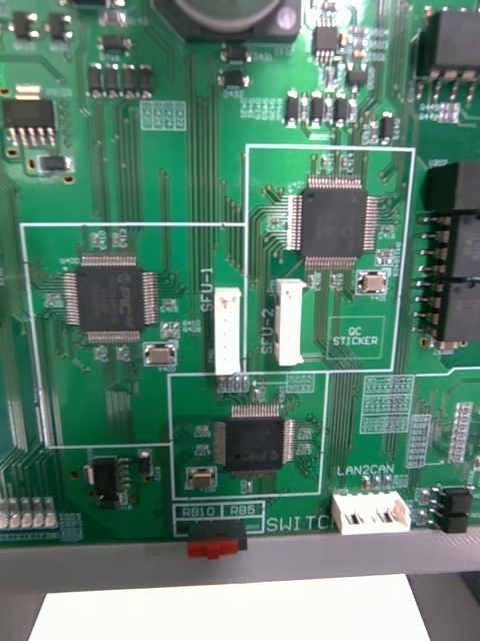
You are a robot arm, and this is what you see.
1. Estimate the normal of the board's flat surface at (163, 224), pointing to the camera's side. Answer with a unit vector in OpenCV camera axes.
[0.08, 0.24, -0.97]
